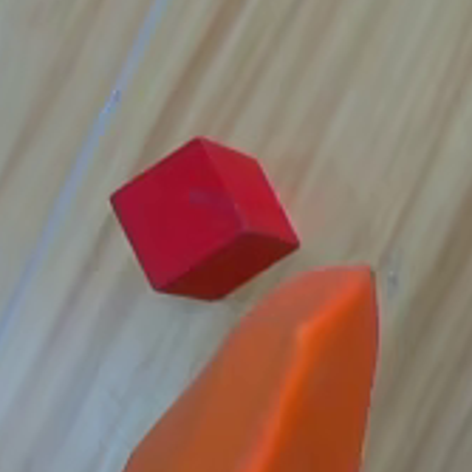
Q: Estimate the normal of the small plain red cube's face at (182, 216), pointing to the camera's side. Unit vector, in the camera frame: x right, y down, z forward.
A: (-0.50, -0.08, -0.86)
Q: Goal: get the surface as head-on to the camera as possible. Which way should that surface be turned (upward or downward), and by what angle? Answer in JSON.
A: {"turn": "down", "degrees": 7}
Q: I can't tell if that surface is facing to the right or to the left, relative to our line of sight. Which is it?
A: left
